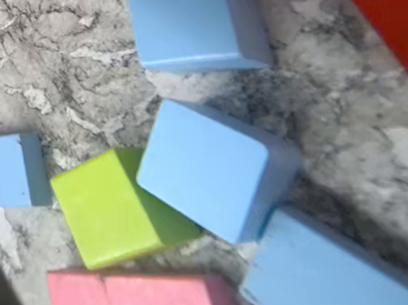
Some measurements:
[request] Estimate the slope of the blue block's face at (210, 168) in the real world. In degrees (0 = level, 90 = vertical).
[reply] 1°
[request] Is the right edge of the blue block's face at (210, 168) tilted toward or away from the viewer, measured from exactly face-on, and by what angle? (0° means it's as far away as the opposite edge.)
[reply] toward the viewer by 22°
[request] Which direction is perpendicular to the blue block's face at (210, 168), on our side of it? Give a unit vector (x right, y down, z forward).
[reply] (-0.37, 0.05, -0.93)
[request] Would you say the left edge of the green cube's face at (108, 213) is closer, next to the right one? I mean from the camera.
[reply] no
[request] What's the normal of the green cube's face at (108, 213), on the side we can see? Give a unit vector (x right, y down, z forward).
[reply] (-0.36, 0.06, -0.93)
